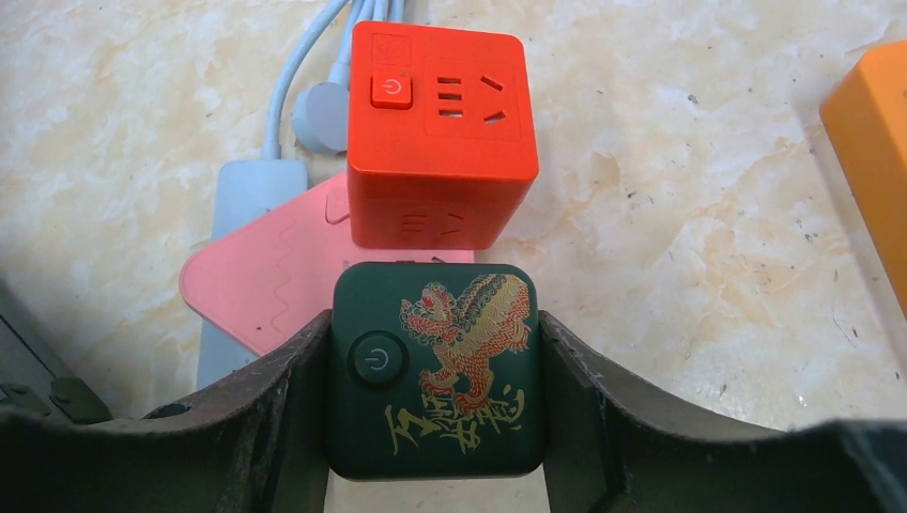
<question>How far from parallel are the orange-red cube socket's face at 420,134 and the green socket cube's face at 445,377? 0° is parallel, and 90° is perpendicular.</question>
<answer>7°</answer>
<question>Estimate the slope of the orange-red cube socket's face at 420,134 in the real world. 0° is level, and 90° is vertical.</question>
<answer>24°</answer>
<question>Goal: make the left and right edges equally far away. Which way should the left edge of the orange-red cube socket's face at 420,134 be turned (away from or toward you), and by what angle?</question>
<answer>Turn it 10° away from me</answer>
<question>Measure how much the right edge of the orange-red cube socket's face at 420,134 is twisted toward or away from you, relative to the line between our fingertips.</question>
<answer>11° away from me</answer>
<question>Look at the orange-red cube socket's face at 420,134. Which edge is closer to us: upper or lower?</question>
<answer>The lower edge</answer>
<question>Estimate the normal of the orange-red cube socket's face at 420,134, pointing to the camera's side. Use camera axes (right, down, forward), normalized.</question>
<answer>x=0.20, y=-0.35, z=-0.92</answer>
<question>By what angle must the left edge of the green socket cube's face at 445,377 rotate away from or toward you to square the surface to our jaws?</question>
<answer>Turn it 4° away from me</answer>
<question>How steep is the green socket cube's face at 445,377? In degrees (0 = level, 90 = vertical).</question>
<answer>18°</answer>
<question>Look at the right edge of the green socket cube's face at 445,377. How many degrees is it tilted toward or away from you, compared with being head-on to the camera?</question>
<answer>4° away from me</answer>
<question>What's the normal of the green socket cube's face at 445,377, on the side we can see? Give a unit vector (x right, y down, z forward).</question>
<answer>x=0.08, y=-0.34, z=-0.94</answer>
